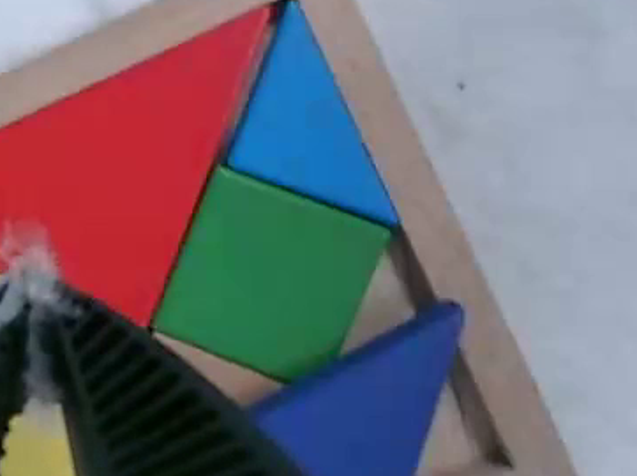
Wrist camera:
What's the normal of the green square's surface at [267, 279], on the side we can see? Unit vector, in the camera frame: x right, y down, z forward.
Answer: [0.13, 0.17, -0.98]
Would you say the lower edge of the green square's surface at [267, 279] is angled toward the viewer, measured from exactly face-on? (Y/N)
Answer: N
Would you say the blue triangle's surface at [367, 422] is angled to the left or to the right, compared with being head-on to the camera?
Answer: Right.
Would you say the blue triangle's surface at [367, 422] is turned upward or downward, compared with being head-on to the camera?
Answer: Down.
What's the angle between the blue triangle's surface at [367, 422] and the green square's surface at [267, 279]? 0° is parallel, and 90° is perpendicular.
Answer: 11°.
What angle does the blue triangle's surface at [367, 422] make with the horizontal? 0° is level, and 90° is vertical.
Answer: 10°.
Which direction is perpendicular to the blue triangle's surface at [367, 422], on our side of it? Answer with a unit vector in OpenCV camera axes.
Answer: [0.31, 0.19, -0.93]
